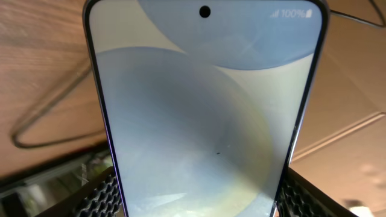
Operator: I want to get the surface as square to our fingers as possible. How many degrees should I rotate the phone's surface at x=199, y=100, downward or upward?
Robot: turn it down by 1 degree
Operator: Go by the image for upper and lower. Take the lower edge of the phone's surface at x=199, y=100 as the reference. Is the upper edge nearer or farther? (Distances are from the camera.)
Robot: nearer
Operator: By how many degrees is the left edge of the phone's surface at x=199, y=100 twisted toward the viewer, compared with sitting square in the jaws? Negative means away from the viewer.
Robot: -1
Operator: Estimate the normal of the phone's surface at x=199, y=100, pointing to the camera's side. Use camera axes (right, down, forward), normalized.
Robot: x=-0.03, y=0.43, z=-0.90
